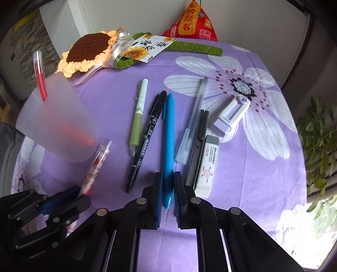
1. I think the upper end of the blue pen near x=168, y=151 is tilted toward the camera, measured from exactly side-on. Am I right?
no
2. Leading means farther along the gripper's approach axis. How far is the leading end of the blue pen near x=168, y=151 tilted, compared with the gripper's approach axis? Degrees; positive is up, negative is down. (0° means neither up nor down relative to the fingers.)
50
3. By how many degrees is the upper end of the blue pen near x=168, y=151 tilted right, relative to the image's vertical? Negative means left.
1
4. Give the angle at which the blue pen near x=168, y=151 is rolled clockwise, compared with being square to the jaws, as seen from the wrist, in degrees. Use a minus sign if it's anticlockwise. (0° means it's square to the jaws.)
1
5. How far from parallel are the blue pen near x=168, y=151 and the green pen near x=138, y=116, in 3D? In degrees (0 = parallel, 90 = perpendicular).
0 degrees
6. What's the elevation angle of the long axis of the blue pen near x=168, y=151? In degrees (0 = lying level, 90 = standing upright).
0 degrees
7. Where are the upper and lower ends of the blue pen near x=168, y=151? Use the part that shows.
x=169, y=93 and x=167, y=208
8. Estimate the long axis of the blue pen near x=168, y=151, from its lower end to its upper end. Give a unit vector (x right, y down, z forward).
x=0.02, y=-0.88, z=0.47
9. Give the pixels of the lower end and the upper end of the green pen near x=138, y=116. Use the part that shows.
x=132, y=156 and x=145, y=77
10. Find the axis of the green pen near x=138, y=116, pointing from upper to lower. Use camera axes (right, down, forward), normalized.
x=-0.01, y=0.89, z=-0.46
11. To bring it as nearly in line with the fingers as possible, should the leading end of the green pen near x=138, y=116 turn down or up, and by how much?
turn it 50 degrees down
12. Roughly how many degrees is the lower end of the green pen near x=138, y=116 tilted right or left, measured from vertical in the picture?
9 degrees left
